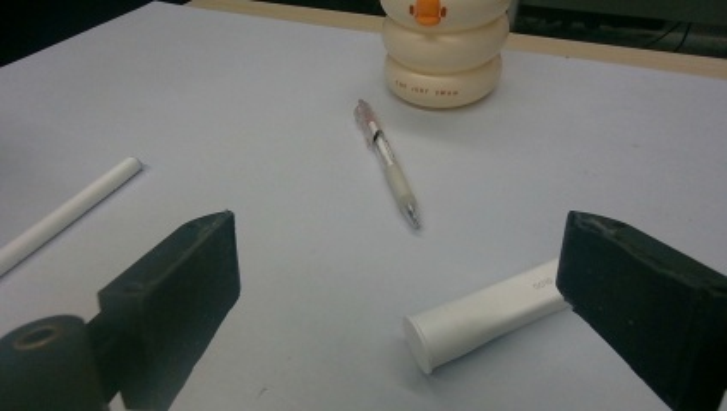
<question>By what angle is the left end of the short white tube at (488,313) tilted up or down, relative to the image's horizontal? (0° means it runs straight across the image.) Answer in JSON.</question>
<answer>{"direction": "down", "degrees": 26}</answer>
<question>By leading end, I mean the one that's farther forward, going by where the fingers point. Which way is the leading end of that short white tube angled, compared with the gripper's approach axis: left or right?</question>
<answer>Right.</answer>
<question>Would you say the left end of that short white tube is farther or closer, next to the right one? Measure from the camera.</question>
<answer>Closer.</answer>
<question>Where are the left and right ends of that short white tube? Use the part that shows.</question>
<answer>(411,350) and (569,274)</answer>
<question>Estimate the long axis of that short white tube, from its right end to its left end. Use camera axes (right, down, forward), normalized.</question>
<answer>(-0.92, 0.33, -0.22)</answer>
